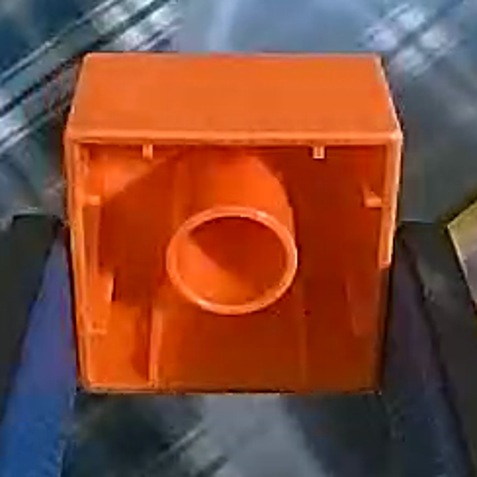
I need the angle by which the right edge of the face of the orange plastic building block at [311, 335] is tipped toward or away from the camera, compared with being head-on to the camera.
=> Away by 5°
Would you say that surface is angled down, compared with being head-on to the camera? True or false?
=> True
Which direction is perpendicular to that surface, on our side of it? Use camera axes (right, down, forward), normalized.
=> x=0.02, y=0.37, z=-0.93
